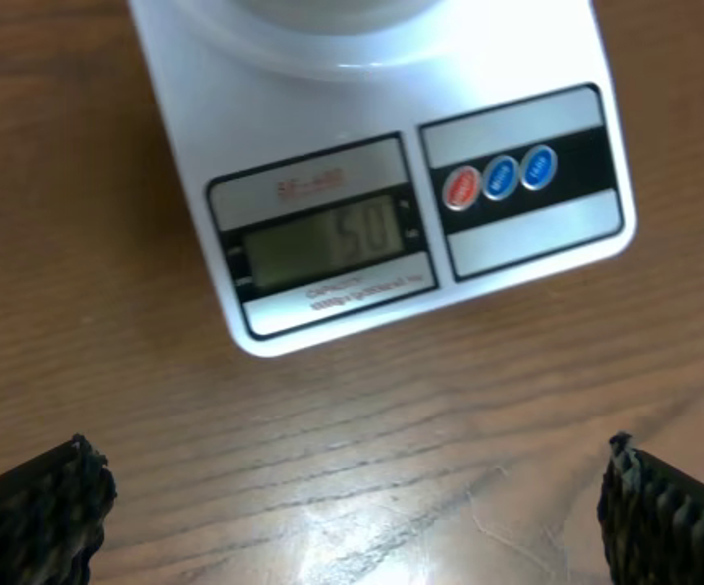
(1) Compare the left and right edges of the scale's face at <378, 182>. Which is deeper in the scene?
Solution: Right.
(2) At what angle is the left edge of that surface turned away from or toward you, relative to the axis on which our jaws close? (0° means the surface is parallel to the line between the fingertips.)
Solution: 9 degrees toward.
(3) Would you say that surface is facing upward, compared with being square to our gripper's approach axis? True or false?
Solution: True.
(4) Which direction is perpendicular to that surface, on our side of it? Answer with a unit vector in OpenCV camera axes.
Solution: x=0.13, y=0.09, z=-0.99
